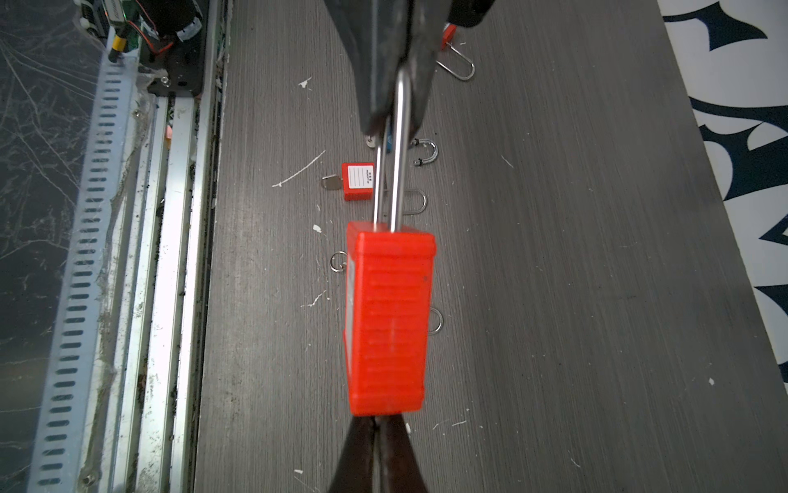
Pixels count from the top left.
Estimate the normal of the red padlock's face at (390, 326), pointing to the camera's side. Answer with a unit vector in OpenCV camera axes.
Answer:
(0.17, 0.12, -0.98)
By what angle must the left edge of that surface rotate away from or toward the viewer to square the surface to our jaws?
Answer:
turn it away from the viewer by 6 degrees
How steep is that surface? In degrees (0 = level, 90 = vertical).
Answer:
21 degrees
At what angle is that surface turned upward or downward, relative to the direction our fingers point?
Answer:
upward by 19 degrees
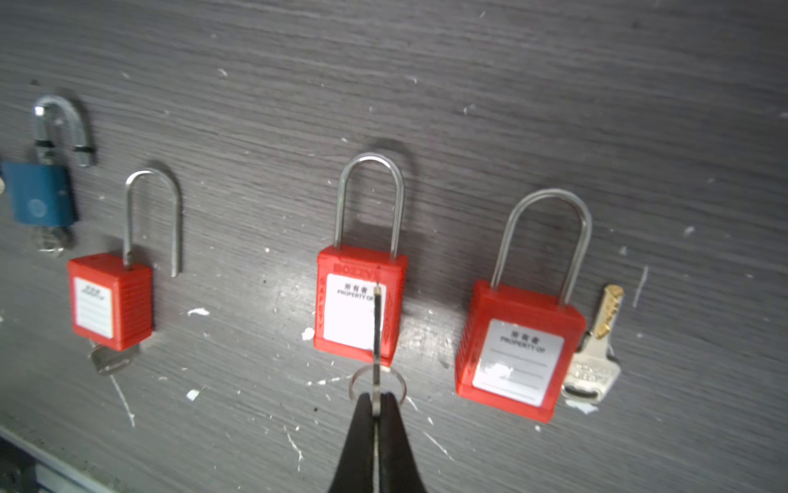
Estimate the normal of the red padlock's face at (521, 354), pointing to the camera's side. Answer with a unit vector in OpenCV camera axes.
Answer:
(-0.19, 0.21, -0.96)
